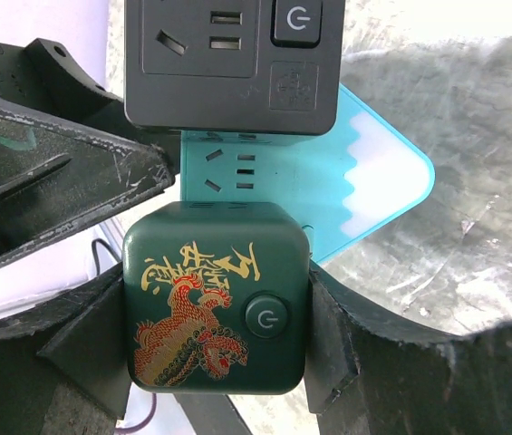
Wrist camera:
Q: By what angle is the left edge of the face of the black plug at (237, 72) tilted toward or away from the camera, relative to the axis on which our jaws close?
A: 0°
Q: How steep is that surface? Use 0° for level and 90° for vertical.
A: 52°
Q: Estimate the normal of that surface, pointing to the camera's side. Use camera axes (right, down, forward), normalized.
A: [0.05, 0.20, -0.98]
